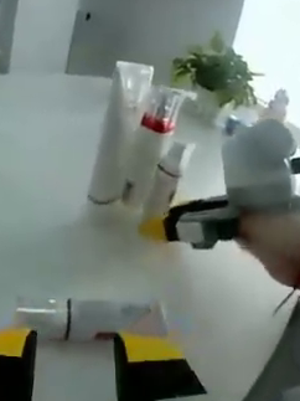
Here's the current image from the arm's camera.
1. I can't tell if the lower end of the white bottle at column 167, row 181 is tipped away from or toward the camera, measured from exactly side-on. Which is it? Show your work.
Ends: lower column 149, row 223; upper column 183, row 139
Axis, upper to lower (right, down, forward): x=-0.35, y=0.84, z=0.41
Result: away from the camera
